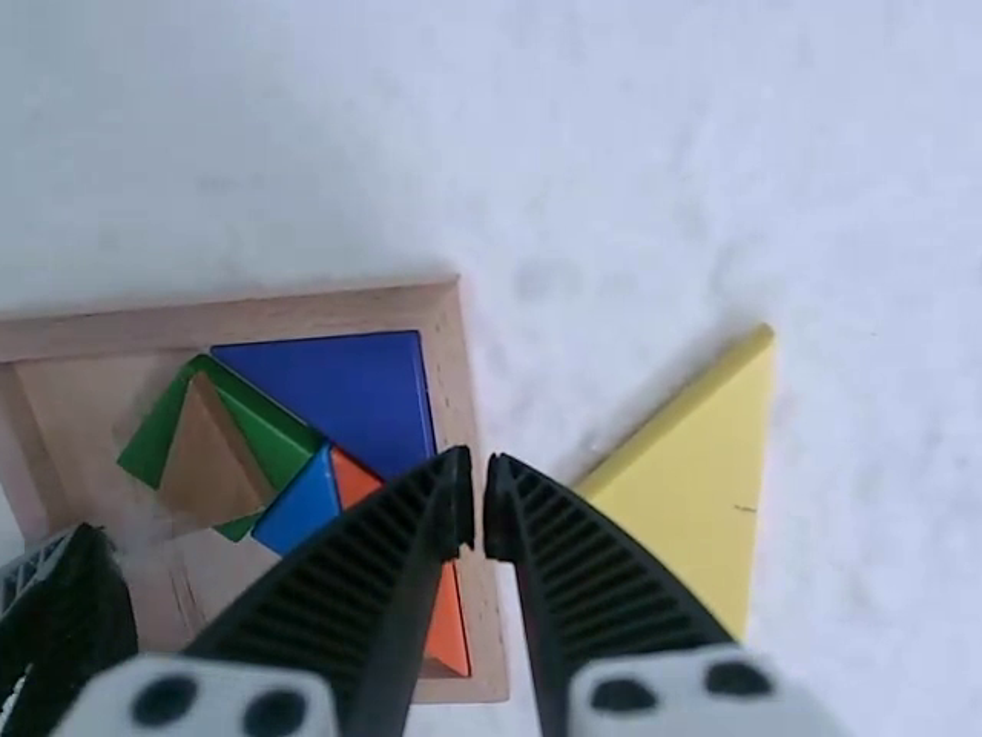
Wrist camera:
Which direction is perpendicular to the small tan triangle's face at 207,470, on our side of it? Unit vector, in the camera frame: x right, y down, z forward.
[-0.15, 0.39, -0.91]
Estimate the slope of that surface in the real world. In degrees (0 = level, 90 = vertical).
4°
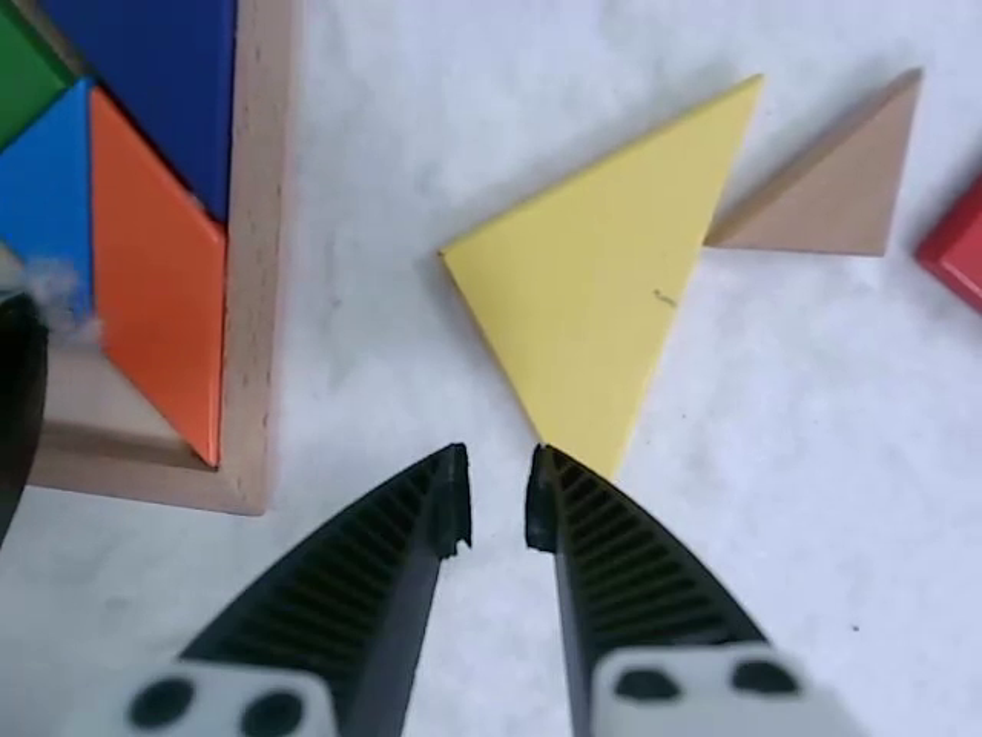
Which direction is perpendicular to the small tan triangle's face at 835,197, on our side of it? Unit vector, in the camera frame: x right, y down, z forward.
[0.00, 0.28, -0.96]
